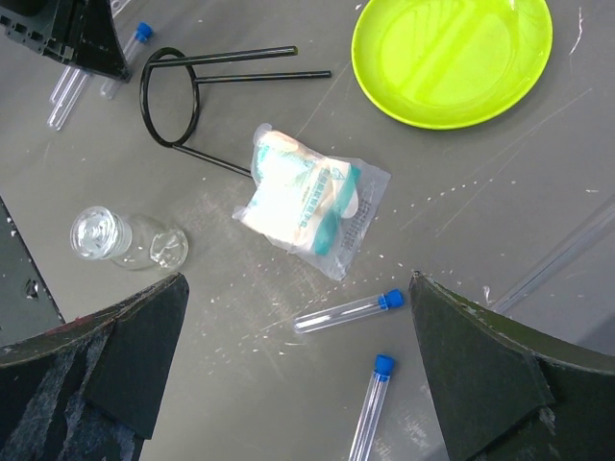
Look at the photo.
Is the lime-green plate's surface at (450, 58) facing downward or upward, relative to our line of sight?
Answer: up
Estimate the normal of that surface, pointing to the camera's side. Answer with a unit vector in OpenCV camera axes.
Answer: [-0.23, -0.18, -0.96]
